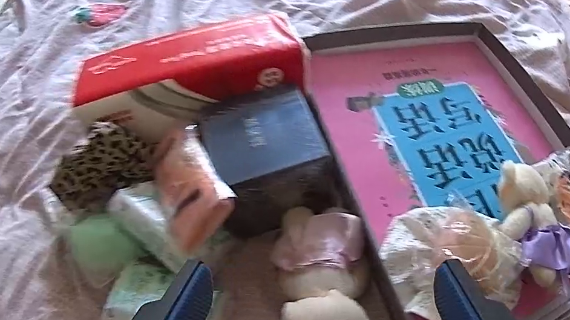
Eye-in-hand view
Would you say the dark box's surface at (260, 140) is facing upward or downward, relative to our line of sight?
up
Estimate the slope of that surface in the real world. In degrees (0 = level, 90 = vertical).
5°
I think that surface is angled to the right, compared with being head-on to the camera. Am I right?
no
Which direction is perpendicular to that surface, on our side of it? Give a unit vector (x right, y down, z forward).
x=-0.11, y=-0.58, z=-0.81
